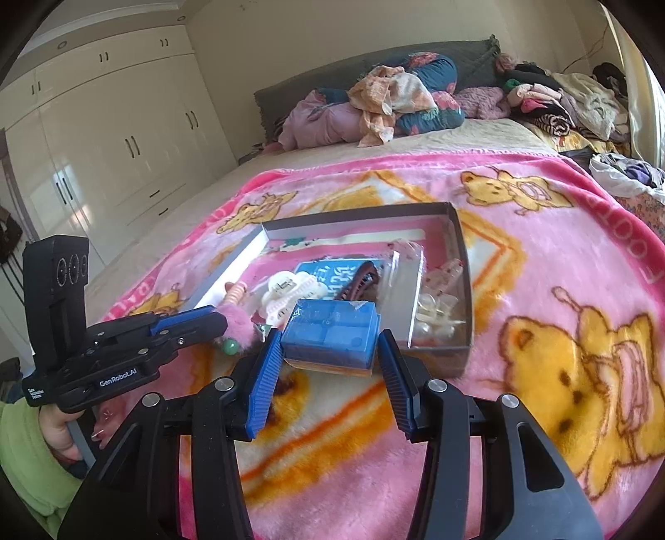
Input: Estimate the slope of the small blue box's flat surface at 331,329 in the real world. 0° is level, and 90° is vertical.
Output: 7°
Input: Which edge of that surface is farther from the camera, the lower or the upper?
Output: Upper
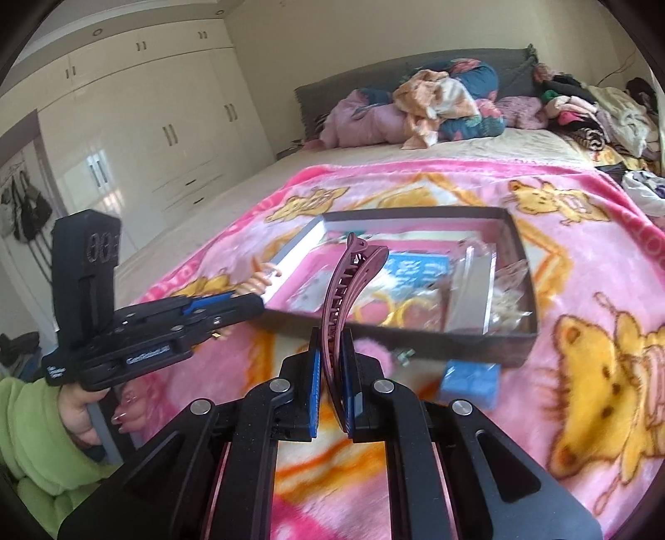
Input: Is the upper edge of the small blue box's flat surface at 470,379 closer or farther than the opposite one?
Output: Farther
